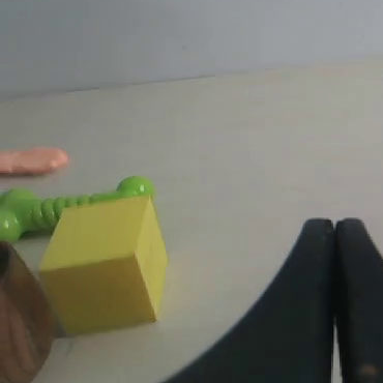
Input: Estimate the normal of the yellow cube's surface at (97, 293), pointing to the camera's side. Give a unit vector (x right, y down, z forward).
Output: x=-0.04, y=0.57, z=-0.82
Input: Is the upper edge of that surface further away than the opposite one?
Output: no
